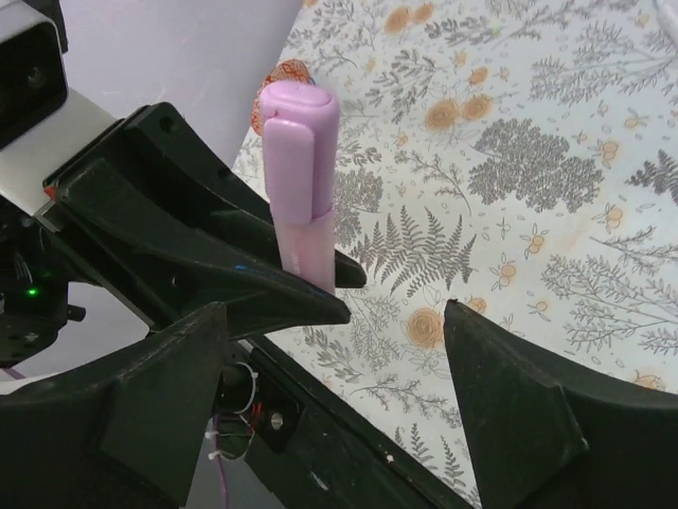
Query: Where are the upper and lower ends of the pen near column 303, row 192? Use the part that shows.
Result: column 297, row 80 and column 309, row 296
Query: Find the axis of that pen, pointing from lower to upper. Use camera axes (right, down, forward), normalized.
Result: [0.03, -0.59, -0.81]
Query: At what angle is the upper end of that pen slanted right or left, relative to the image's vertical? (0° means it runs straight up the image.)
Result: 3° left
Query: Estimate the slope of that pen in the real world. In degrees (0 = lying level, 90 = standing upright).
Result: 46°
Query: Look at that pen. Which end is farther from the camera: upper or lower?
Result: The lower end
